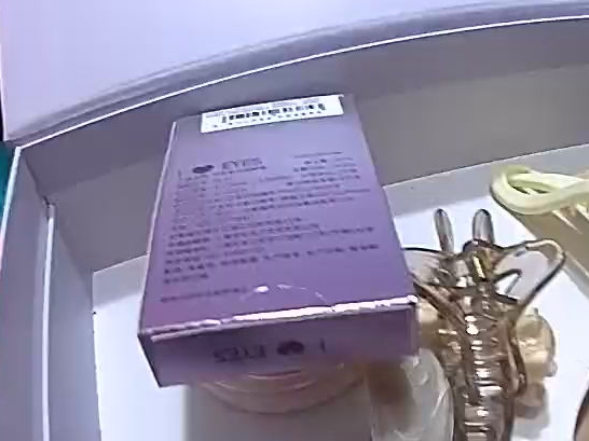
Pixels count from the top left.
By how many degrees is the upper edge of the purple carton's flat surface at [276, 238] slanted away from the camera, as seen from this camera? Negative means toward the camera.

53

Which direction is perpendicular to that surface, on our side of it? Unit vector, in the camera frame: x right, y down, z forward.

x=-0.07, y=-0.81, z=-0.58

